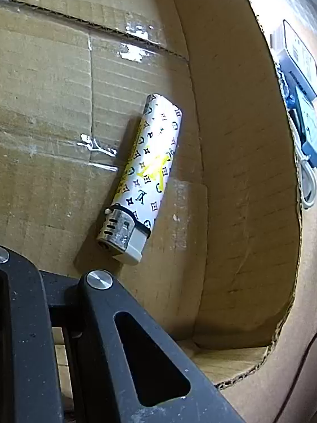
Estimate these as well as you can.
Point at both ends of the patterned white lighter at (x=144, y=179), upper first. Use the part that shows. (x=164, y=95) and (x=113, y=260)
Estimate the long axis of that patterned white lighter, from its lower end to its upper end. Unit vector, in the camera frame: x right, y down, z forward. x=0.25, y=-0.85, z=0.46
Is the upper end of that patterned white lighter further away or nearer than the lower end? Further away.
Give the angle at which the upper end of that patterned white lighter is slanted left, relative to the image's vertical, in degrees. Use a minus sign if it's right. -17
